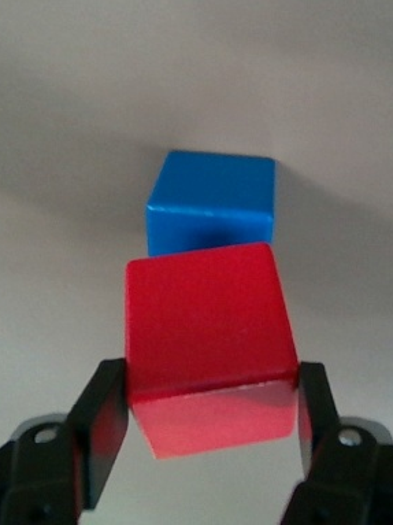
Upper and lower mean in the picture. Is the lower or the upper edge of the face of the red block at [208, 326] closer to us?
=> Lower
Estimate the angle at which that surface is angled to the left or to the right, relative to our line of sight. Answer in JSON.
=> {"direction": "left", "degrees": 5}
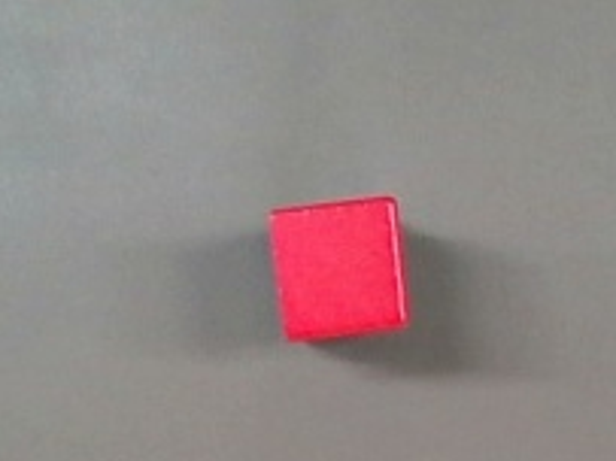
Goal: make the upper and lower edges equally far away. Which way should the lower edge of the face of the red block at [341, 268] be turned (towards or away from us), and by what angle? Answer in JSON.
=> {"turn": "towards", "degrees": 2}
